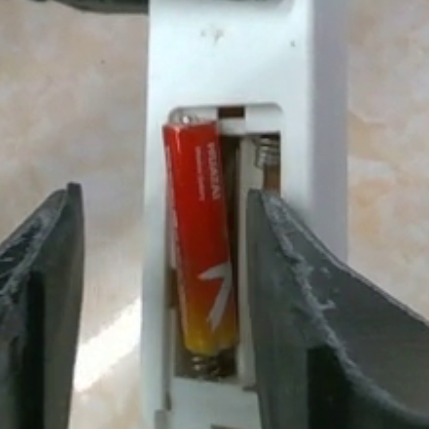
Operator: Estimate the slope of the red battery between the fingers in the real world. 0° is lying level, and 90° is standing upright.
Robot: 28°
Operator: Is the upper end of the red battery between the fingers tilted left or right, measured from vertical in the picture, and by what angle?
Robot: 5° left
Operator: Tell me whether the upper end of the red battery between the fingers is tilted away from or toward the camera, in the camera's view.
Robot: toward
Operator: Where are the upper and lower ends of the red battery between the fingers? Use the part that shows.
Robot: 191,116 and 214,376
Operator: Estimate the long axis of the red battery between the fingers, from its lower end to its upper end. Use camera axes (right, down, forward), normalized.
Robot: (-0.09, -0.99, -0.12)
